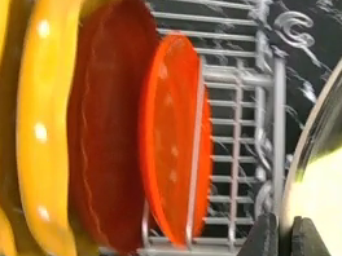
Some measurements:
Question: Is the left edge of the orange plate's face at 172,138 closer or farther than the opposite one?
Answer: closer

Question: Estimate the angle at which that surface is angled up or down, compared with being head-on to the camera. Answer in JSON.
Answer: {"direction": "up", "degrees": 5}

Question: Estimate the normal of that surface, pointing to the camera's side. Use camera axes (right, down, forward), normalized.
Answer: [0.93, -0.04, -0.37]

